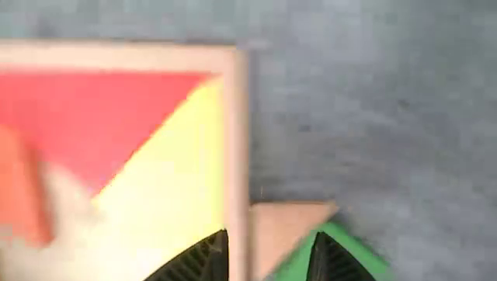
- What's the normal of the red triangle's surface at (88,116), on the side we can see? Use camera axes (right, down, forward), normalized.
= [-0.06, 0.16, -0.98]
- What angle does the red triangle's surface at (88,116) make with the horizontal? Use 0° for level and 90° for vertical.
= 3 degrees.
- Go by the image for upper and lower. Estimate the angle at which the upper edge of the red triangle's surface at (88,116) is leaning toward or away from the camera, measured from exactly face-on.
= 8 degrees toward.
